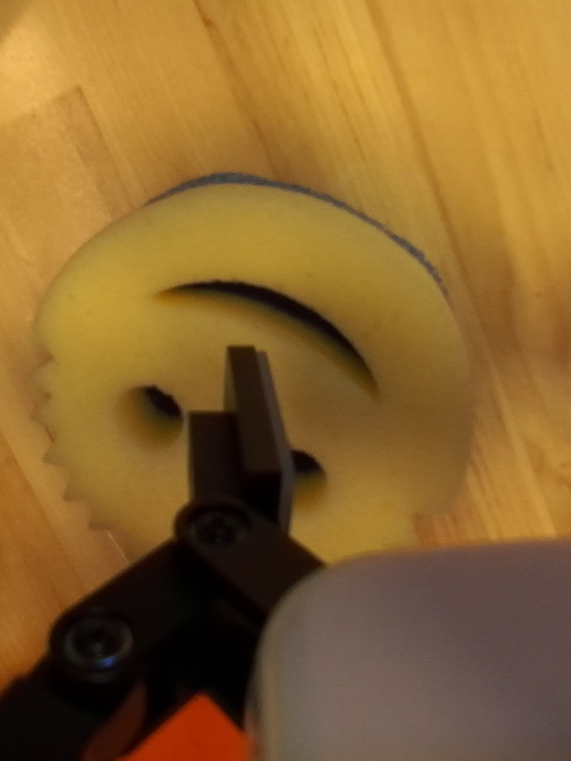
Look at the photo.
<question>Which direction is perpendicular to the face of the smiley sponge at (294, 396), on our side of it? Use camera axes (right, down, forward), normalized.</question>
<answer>x=-0.10, y=0.38, z=-0.92</answer>
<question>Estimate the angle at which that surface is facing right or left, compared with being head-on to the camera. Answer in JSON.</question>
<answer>{"direction": "left", "degrees": 5}</answer>
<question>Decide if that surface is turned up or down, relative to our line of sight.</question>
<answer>Down.</answer>
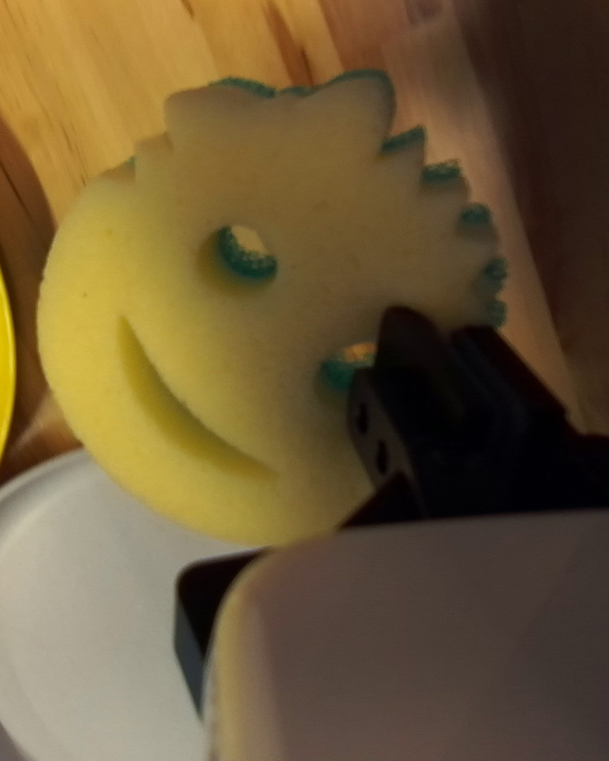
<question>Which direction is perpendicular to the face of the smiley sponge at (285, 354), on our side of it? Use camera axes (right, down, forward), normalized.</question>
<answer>x=0.09, y=0.33, z=-0.94</answer>
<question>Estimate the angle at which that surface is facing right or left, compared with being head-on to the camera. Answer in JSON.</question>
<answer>{"direction": "right", "degrees": 4}</answer>
